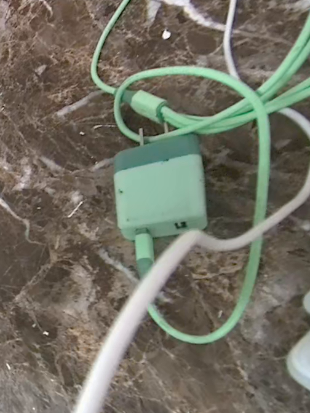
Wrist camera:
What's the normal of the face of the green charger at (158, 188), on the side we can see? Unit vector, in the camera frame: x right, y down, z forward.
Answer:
x=-0.14, y=-0.32, z=-0.94
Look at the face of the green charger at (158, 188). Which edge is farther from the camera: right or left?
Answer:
left
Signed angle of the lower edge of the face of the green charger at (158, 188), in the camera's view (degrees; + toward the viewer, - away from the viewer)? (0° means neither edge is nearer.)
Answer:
21
